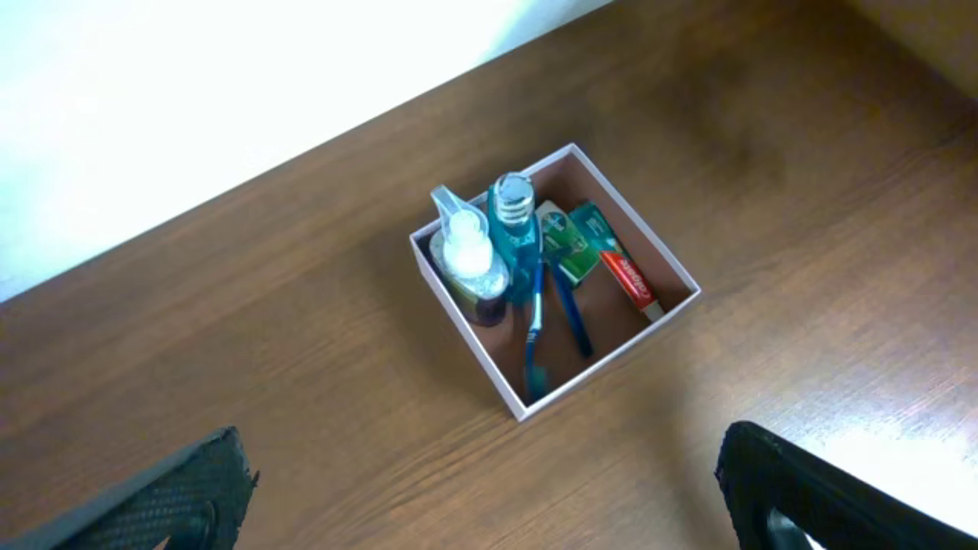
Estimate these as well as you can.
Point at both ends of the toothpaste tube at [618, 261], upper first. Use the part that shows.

[579, 206] and [658, 318]

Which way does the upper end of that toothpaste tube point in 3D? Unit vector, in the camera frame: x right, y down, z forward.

x=-0.54, y=-0.83, z=0.14

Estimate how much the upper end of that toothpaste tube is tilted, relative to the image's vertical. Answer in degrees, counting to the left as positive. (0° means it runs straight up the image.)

35

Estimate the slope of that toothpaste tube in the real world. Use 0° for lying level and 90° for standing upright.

11 degrees

